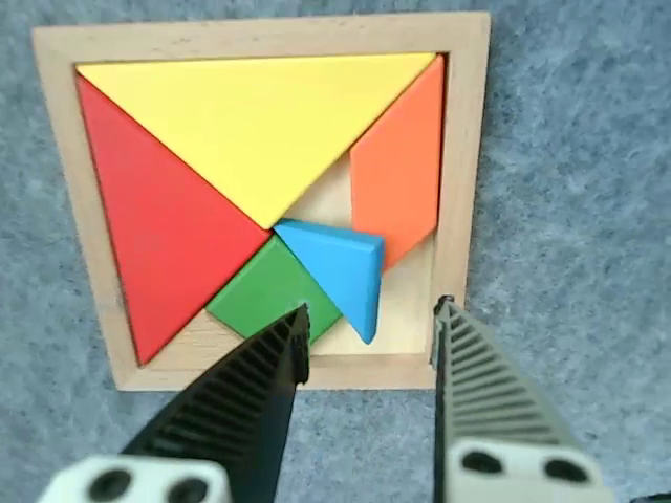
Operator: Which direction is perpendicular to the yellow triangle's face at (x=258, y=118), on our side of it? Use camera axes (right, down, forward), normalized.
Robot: [-0.03, 0.39, -0.92]
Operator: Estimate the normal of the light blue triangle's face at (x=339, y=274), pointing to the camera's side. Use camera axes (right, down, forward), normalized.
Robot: [-0.34, 0.45, -0.83]
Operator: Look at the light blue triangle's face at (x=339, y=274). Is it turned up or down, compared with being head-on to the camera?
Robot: down
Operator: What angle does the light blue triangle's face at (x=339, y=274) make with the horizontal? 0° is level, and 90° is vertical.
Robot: 18°
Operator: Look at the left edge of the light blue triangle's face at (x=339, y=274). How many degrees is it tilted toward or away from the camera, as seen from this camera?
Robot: away from the camera by 22°
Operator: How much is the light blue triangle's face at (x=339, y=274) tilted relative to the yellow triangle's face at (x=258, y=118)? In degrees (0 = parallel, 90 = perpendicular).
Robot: 19°
